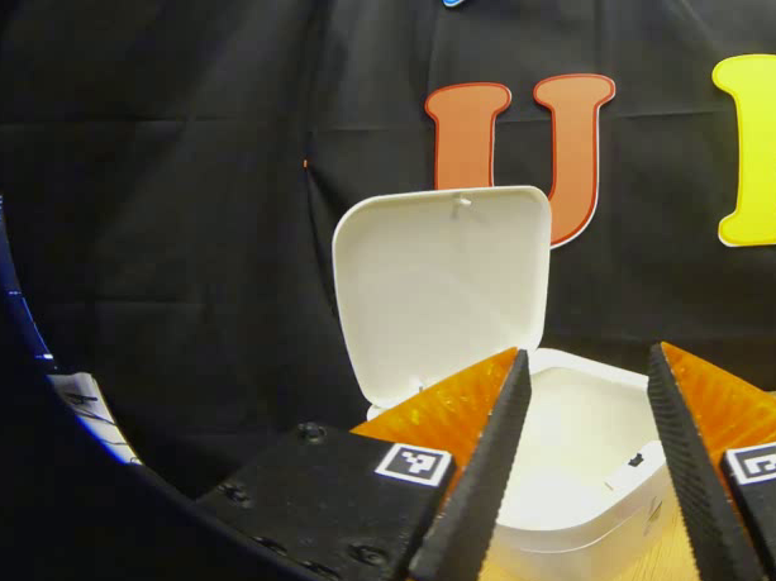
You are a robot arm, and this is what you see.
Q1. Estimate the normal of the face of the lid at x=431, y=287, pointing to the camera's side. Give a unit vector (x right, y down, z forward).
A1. x=0.48, y=0.36, z=-0.80

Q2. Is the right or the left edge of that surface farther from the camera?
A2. Right

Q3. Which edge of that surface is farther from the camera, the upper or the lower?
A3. Lower

